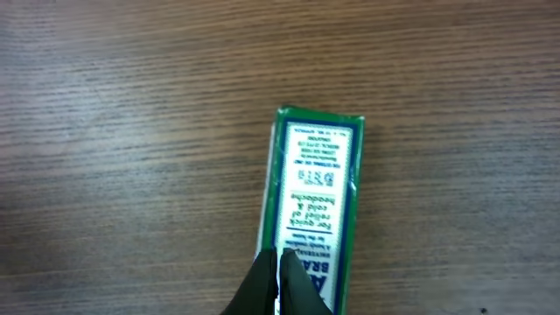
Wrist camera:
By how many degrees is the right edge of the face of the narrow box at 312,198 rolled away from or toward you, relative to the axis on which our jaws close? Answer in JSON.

{"direction": "toward", "degrees": 2}

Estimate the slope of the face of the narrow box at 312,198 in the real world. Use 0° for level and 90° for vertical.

1°

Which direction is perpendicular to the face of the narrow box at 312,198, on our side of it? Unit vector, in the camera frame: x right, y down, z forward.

[-0.03, 0.02, -1.00]

